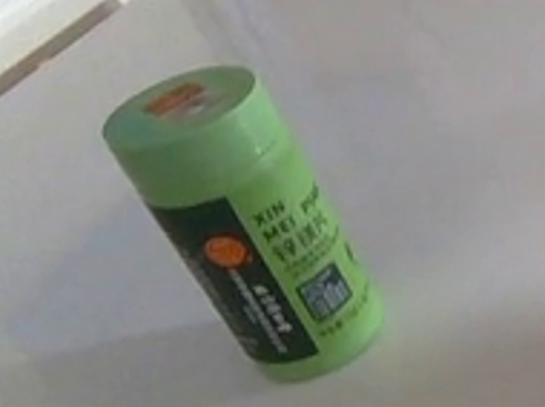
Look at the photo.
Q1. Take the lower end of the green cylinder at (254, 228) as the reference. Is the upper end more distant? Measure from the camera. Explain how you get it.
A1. Ends: upper (165, 80); lower (338, 366)
Axis, lower to upper (right, down, forward): (-0.41, -0.79, -0.45)
Result: No

